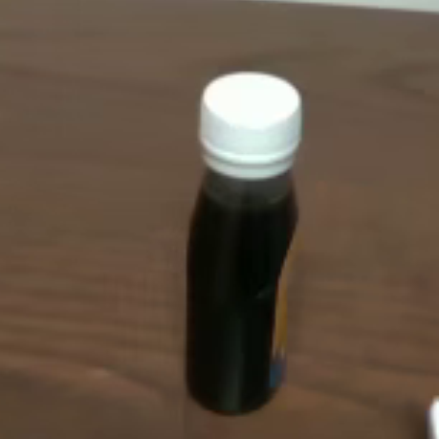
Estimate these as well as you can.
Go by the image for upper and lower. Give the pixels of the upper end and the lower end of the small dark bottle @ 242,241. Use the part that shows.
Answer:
256,73 and 229,414
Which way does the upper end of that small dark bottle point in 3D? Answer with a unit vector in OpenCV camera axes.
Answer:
(0.05, -0.86, -0.51)
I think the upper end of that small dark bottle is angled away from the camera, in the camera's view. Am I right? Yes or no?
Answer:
no
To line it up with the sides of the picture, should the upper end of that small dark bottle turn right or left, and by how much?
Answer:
turn it left by 5 deg
